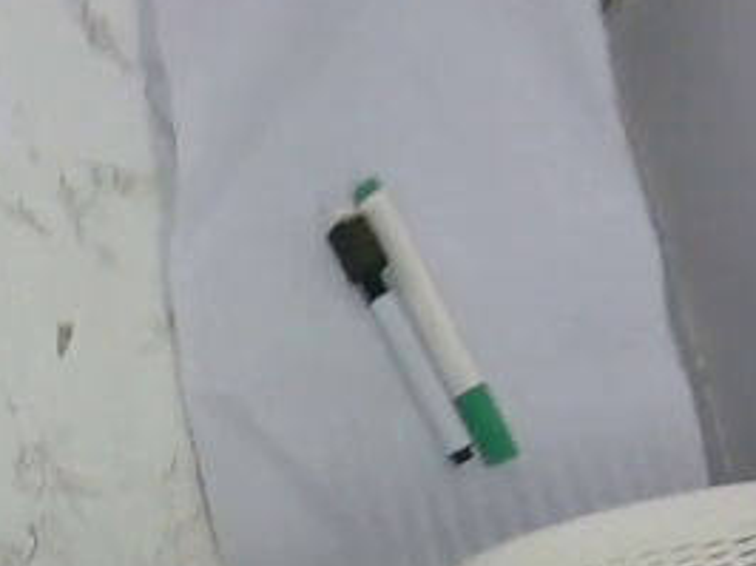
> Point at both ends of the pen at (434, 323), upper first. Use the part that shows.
(364, 181) and (503, 463)
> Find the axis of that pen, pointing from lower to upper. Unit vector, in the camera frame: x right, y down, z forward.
[-0.44, -0.86, 0.25]
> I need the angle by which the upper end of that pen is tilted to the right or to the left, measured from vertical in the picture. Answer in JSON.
{"direction": "left", "degrees": 26}
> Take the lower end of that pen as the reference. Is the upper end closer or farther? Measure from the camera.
Farther.
